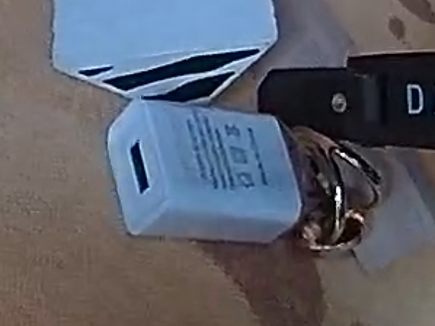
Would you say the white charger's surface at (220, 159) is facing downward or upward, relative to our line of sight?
Up.

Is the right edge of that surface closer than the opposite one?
No.

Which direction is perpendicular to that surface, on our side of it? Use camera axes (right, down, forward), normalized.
(0.56, -0.45, -0.70)

